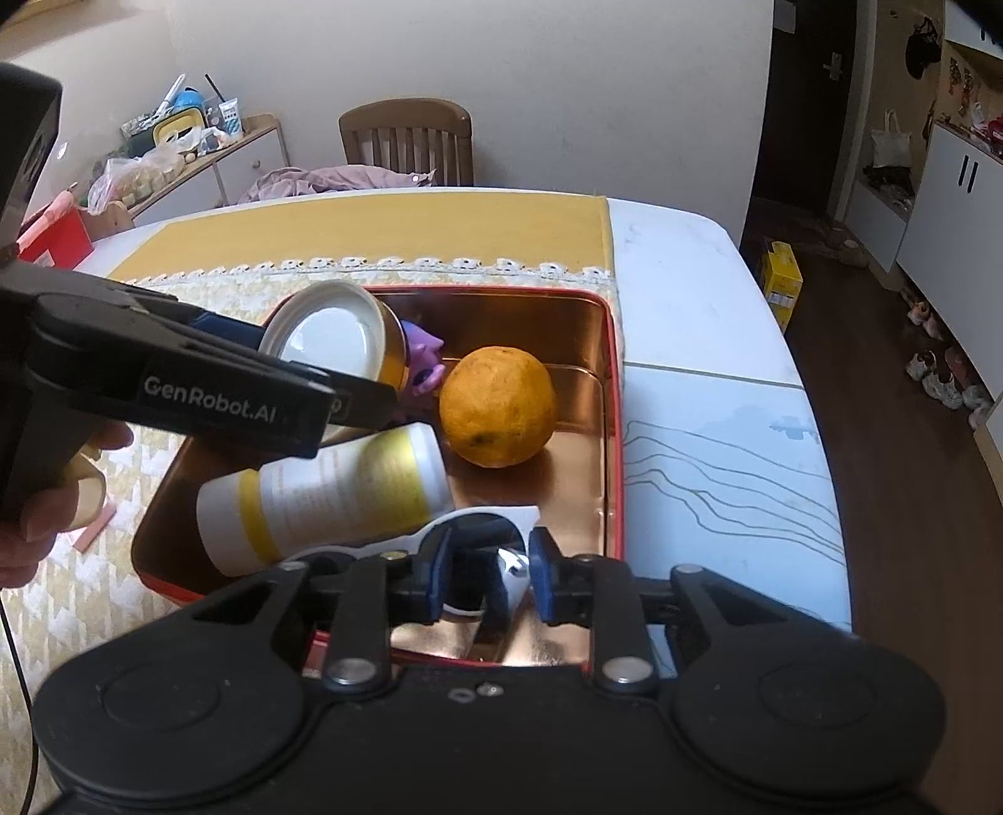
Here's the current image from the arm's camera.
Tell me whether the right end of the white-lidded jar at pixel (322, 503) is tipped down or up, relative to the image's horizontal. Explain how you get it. Ends: right (445, 468); left (200, 535)
Result: Up
